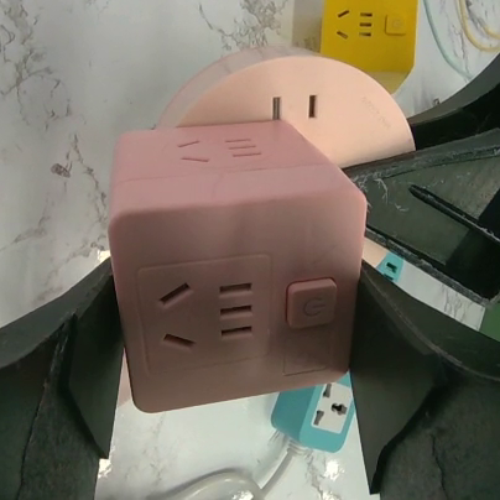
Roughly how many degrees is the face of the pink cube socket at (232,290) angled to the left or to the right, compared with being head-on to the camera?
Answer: to the right by 12 degrees
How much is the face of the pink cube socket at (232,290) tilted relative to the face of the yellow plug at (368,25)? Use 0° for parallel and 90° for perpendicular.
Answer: 31 degrees
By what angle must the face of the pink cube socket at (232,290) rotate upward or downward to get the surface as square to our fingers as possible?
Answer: turn it downward by 27 degrees
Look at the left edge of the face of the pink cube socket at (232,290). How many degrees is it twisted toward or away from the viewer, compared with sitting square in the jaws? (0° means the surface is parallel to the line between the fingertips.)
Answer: toward the viewer by 11 degrees
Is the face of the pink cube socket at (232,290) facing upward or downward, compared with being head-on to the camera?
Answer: downward
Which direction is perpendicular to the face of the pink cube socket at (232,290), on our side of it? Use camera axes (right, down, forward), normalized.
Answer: [0.20, 0.48, -0.86]
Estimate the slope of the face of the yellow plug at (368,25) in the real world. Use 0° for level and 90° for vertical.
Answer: 43 degrees
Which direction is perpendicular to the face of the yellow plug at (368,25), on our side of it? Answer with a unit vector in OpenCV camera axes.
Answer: [-0.14, 0.08, -0.99]
